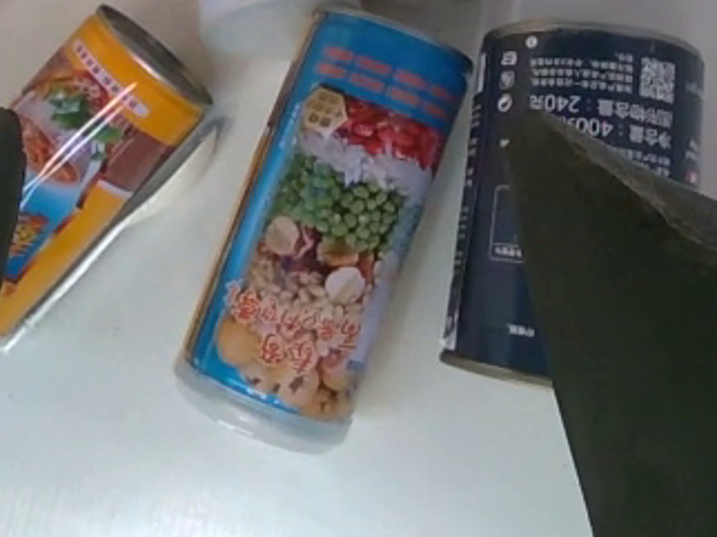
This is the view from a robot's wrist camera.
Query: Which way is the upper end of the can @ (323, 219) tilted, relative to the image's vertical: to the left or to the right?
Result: to the right
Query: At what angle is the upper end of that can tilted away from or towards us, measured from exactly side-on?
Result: 1 deg towards us
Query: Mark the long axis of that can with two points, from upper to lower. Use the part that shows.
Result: (389, 22) and (250, 433)
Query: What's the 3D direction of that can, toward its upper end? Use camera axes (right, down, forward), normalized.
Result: x=0.33, y=-0.94, z=-0.05
